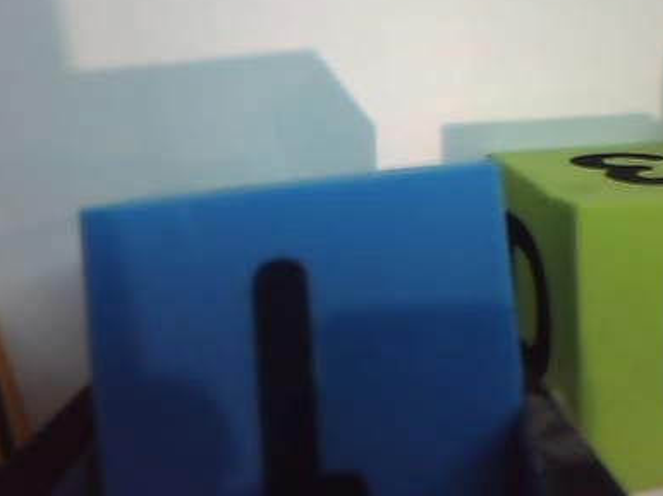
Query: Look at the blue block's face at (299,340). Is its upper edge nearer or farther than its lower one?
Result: nearer
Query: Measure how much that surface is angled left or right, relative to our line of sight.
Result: right by 3°
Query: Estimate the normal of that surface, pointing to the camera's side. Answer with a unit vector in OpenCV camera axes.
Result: (0.09, 0.09, -0.99)
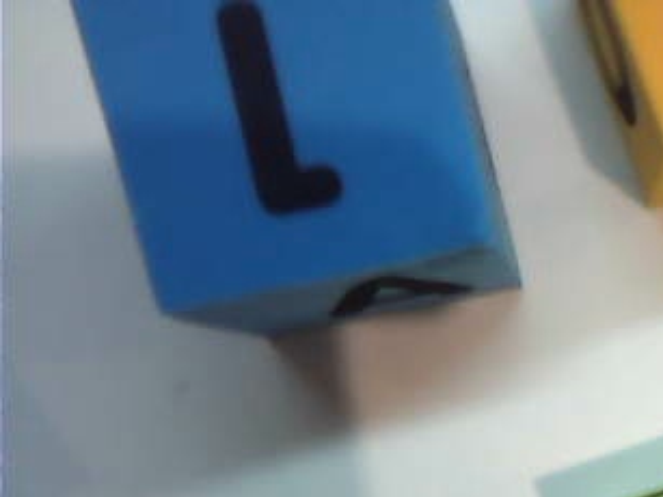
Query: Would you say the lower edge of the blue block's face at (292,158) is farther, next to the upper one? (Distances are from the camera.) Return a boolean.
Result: false
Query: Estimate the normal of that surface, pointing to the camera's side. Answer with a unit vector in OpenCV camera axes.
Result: (-0.23, -0.16, -0.96)
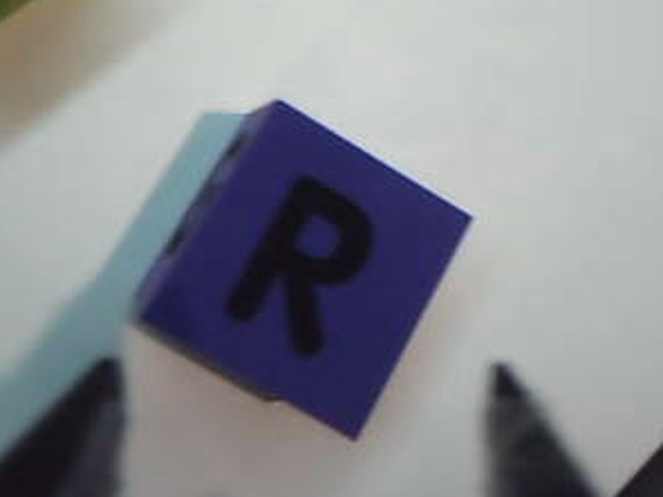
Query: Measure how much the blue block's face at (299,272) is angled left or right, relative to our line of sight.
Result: right by 10°
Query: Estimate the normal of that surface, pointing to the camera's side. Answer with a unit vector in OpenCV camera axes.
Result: (0.21, 0.04, -0.98)
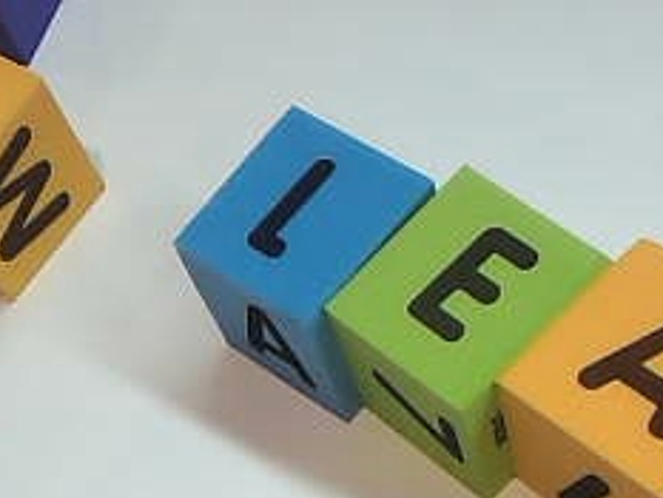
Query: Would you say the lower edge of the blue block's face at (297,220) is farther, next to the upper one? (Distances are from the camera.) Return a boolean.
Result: false
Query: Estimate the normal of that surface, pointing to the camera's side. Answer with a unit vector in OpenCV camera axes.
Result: (-0.24, -0.58, -0.78)
